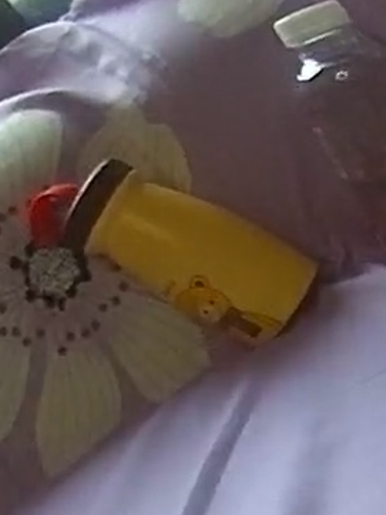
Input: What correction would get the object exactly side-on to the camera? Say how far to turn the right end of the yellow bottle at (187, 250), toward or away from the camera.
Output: Turn it away from the camera by 5°.
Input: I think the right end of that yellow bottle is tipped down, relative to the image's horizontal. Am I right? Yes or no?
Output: Yes.
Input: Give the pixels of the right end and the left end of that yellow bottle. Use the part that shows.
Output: (294, 314) and (77, 192)
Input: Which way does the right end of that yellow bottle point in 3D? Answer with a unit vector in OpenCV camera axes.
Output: (0.85, 0.52, -0.08)
